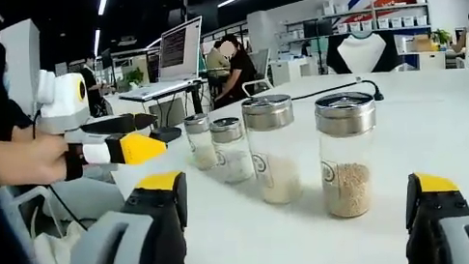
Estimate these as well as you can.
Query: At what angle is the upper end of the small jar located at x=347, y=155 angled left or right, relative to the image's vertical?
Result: 1 degree left
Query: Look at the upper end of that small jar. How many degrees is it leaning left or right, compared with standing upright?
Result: 0 degrees
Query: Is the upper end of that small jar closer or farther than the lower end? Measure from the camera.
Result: closer
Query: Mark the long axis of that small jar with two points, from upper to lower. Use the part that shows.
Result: x=344, y=92 and x=347, y=217
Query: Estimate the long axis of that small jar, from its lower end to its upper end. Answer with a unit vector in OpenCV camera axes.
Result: (-0.19, -0.93, -0.32)
